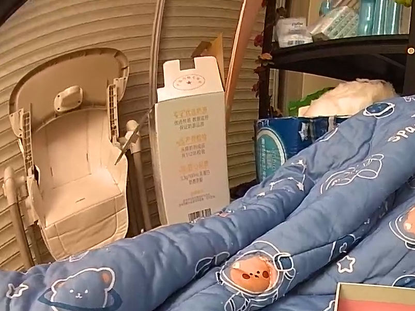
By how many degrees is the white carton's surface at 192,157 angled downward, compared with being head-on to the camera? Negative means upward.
3
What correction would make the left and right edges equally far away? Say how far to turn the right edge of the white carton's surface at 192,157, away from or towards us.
Turn it towards us by 10 deg
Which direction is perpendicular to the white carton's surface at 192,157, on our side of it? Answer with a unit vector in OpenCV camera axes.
(0.23, 0.05, -0.97)
